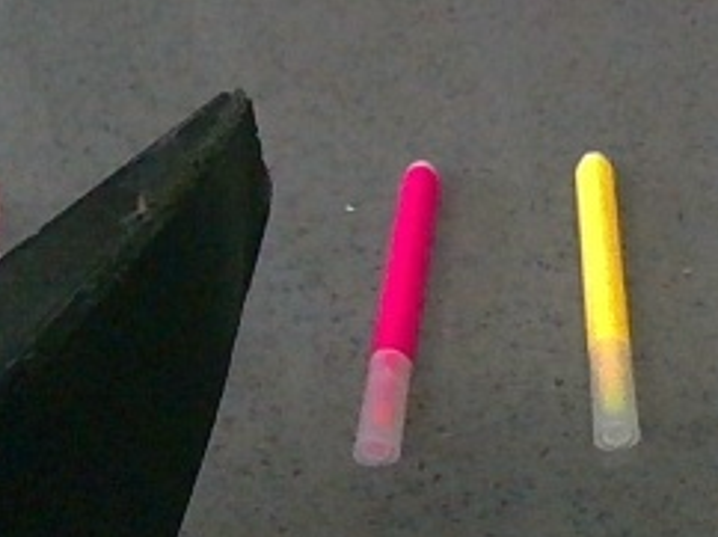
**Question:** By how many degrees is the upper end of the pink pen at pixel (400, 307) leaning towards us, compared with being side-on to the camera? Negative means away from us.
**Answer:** -39

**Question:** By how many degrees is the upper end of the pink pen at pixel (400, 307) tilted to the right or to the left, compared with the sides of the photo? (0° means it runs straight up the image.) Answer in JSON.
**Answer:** {"direction": "right", "degrees": 9}

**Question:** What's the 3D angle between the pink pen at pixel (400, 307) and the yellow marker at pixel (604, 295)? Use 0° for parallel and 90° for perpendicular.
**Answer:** 3°

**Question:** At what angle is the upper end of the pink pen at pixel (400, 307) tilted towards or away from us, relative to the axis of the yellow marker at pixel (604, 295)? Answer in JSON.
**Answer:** {"direction": "none", "degrees": 0}

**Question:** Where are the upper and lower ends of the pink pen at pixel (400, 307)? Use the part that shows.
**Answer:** (423, 161) and (375, 465)

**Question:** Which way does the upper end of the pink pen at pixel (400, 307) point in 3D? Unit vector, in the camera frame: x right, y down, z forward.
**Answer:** [0.13, -0.76, 0.64]

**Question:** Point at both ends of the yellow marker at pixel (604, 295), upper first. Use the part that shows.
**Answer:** (591, 152) and (618, 448)

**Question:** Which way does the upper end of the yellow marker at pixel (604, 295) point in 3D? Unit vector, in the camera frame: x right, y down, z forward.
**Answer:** [0.07, -0.77, 0.63]

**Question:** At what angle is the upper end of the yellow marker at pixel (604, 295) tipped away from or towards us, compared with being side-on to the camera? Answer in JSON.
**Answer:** {"direction": "away", "degrees": 39}

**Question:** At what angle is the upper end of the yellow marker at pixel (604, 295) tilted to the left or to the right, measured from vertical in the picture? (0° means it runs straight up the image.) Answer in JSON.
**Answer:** {"direction": "left", "degrees": 5}

